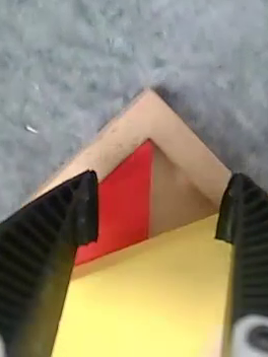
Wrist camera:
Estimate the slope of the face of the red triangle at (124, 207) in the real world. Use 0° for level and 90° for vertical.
2°
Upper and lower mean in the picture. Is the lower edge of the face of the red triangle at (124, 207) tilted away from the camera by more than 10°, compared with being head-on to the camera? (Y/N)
Y
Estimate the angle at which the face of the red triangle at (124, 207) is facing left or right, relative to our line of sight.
right by 3°
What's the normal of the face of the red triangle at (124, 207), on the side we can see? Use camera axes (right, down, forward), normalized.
(0.06, 0.35, -0.94)
